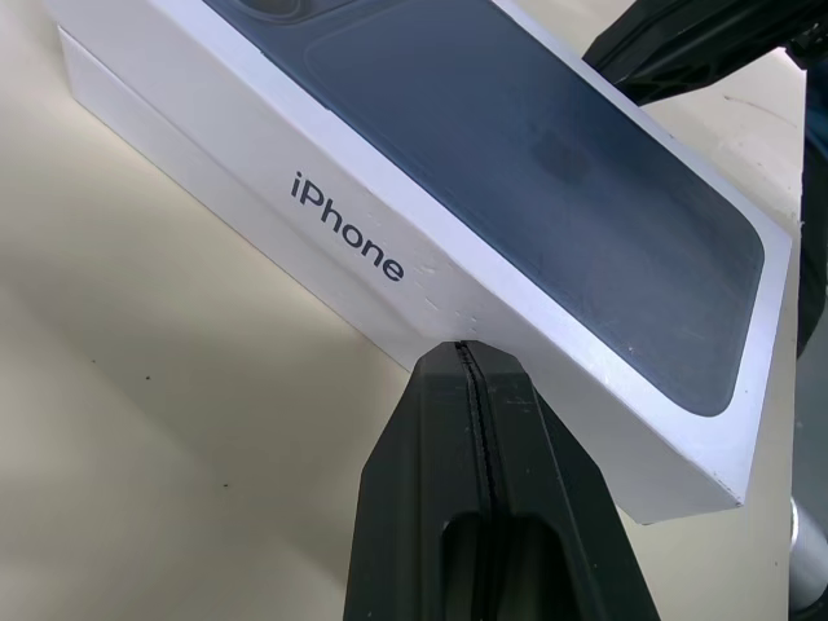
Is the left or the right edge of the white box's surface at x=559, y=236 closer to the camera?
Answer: left
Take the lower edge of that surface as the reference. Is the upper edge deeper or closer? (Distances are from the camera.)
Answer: deeper
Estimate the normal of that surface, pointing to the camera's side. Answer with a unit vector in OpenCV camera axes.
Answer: (0.38, -0.46, -0.80)
